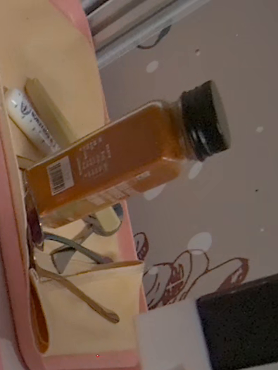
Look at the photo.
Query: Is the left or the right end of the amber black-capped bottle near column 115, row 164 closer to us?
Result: The right end
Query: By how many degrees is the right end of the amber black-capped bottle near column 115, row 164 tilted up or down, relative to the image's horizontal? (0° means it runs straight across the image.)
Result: 25 degrees up
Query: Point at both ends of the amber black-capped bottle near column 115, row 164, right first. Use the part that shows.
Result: column 224, row 113 and column 28, row 205
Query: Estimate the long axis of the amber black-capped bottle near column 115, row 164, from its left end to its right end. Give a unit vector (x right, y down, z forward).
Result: x=0.93, y=-0.33, z=-0.15
